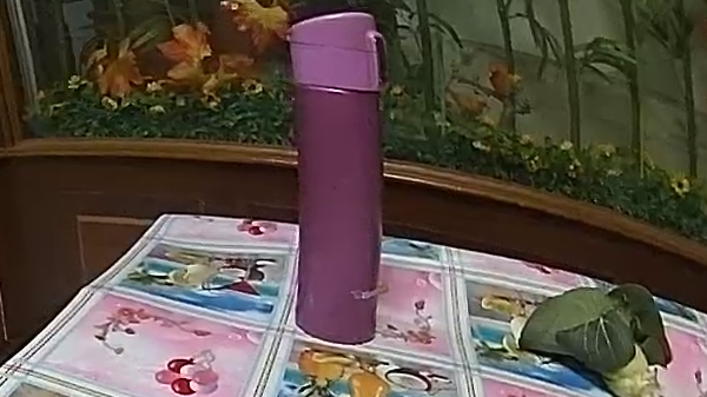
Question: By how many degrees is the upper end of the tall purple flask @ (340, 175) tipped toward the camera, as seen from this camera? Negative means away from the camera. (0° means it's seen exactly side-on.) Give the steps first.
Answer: Ends: upper (327, 9); lower (333, 342)
Axis, lower to upper (right, down, forward): [0.07, -0.98, -0.21]
Result: 11

